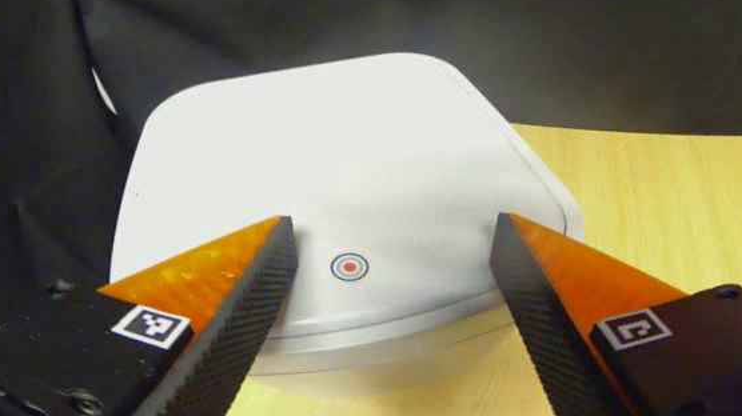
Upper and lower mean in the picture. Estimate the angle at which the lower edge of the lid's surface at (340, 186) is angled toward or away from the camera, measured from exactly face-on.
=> Toward by 37 degrees.
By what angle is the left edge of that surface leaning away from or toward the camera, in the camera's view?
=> Away by 7 degrees.
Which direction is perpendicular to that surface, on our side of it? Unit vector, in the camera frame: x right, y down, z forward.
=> x=-0.05, y=-0.55, z=-0.83
